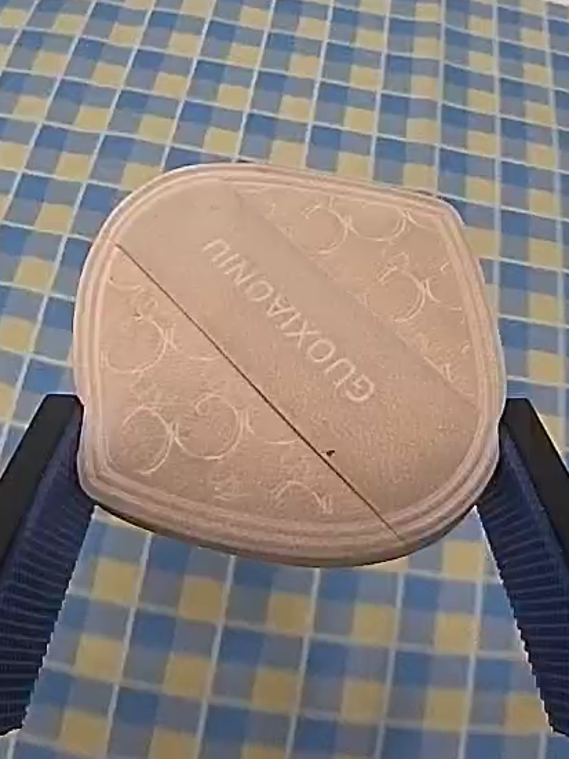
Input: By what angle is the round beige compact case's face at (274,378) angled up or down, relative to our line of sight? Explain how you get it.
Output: Normal (right, down, forward): x=-0.02, y=-0.39, z=-0.92
Result: Up by 23 degrees
